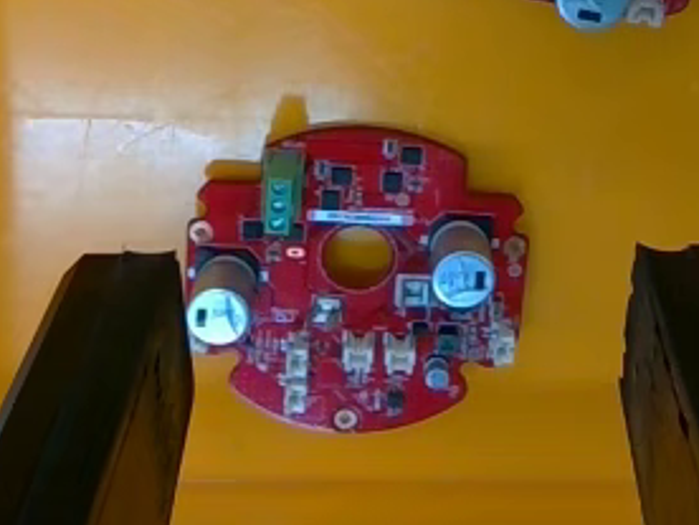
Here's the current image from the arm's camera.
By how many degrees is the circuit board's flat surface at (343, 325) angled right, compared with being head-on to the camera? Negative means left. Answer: -2
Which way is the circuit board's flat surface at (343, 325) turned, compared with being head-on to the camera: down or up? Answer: down
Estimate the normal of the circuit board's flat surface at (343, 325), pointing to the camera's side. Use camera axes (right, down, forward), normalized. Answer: [-0.03, 0.53, -0.85]
